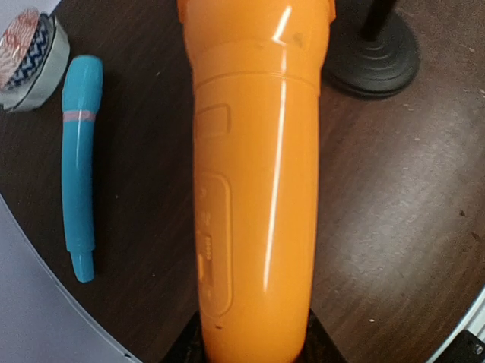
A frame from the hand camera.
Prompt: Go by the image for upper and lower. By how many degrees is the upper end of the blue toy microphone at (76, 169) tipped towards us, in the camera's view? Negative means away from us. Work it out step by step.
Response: Ends: upper (88, 55); lower (84, 282)
Axis, lower to upper (right, down, forward): (0.03, -1.00, -0.04)
Result: 0

